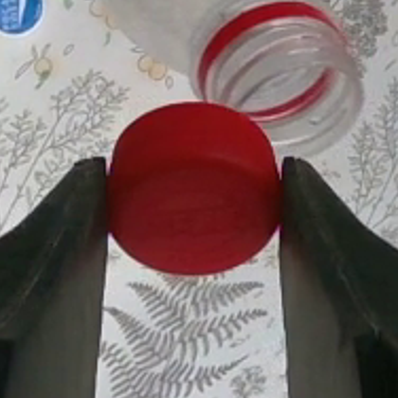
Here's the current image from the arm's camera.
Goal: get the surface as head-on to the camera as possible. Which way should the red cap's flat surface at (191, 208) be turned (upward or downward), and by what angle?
turn it 41 degrees up
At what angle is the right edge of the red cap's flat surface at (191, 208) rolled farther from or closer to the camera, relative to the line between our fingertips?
3 degrees farther
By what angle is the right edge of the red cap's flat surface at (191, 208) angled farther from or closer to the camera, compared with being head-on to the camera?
2 degrees farther
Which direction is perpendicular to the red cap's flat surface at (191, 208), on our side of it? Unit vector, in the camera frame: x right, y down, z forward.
x=0.04, y=0.64, z=-0.76
